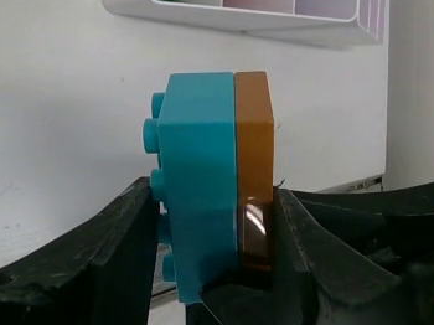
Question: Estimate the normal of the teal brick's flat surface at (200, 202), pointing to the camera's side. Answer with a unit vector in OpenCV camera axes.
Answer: [0.04, 0.46, -0.89]

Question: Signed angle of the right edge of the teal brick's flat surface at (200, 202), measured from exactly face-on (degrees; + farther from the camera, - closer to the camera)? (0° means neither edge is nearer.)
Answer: 1

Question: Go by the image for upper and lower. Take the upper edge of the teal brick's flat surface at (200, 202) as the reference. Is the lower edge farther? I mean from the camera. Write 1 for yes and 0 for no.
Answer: 1

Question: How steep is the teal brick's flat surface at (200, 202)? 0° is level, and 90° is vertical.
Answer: 41°

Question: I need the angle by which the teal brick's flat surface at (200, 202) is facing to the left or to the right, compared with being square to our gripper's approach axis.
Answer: Right by 5°

